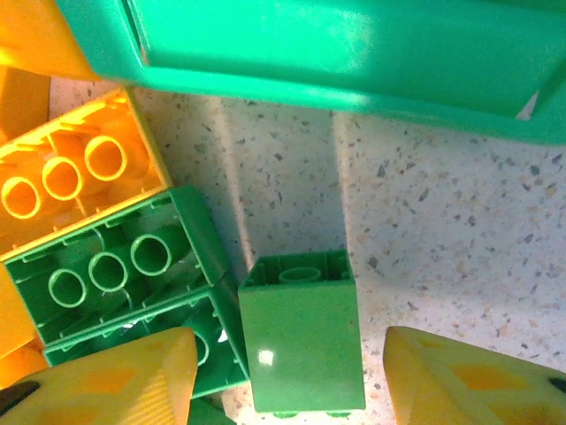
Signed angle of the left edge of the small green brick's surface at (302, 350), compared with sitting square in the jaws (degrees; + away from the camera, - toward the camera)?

5

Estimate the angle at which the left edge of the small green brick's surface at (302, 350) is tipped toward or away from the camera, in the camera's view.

4° away

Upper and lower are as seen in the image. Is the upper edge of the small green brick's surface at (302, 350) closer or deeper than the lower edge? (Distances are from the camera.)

closer

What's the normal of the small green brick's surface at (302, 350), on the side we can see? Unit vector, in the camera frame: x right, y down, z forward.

[-0.10, 0.14, -0.98]

